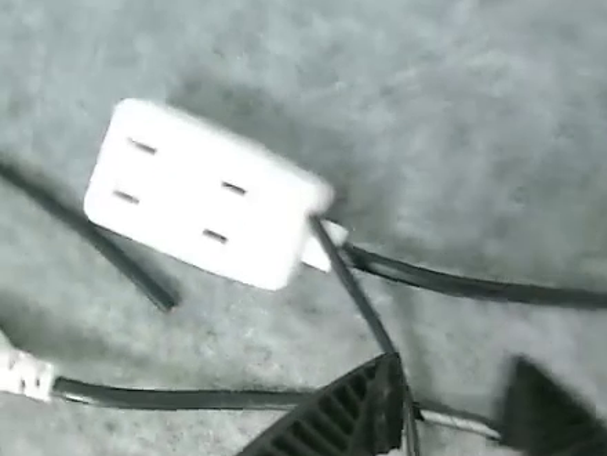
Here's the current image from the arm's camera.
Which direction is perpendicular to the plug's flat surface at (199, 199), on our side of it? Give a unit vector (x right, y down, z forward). [-0.19, 0.12, -0.98]
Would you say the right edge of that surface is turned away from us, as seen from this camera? nope
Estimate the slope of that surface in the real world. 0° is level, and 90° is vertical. 5 degrees
